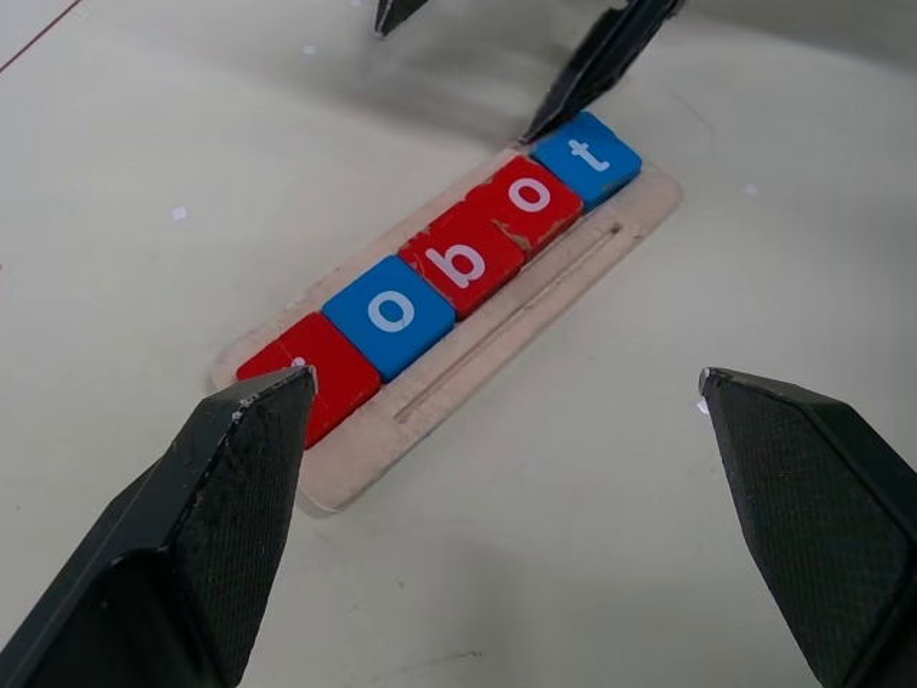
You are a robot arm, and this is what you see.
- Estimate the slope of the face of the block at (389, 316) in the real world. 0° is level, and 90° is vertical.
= 1°
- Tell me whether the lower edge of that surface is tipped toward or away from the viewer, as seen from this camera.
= toward
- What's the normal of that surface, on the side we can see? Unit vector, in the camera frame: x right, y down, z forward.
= (0.07, -0.43, -0.90)
